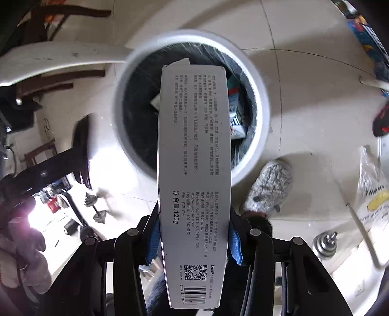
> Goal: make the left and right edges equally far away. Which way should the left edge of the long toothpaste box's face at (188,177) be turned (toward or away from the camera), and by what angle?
turn it away from the camera by 2 deg
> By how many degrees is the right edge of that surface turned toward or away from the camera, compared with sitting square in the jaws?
away from the camera by 4 deg
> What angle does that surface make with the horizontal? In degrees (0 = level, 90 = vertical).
37 deg
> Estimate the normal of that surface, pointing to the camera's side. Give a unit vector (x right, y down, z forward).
[0.07, -0.05, -1.00]
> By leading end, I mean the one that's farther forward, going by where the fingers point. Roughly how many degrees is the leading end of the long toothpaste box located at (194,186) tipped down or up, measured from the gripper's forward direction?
up by 75 deg
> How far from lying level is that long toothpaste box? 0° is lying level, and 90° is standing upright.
25 deg
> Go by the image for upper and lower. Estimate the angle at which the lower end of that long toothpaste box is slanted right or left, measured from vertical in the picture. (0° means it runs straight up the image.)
right by 1 deg
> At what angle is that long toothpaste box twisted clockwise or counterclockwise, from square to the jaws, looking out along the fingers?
counterclockwise by 1 deg
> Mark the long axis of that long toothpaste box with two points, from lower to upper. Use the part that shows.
(196,308) and (191,61)
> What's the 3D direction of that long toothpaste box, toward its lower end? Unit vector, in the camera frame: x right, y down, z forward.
[0.02, 1.00, -0.04]
